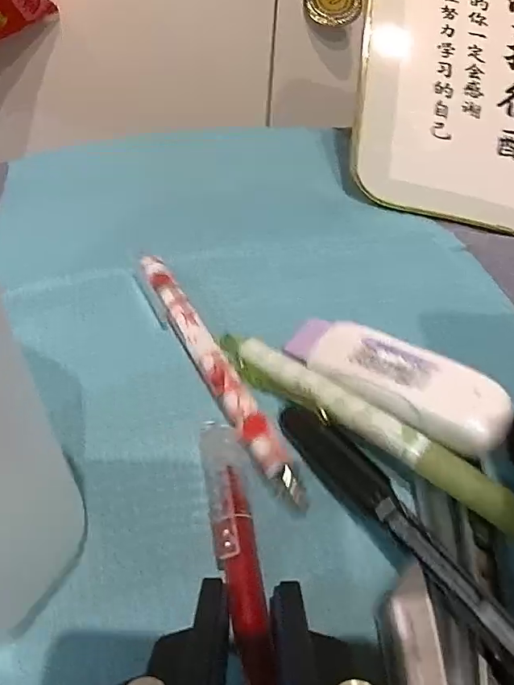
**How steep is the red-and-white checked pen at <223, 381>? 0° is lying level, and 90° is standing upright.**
0 deg

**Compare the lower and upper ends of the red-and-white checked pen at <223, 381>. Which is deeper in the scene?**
Upper

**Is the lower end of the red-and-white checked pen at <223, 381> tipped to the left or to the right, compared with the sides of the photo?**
Right

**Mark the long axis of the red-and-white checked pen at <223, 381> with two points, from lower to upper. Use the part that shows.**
<303, 507> and <143, 257>

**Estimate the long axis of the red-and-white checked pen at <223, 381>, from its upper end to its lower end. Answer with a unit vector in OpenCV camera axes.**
x=0.46, y=0.62, z=-0.63

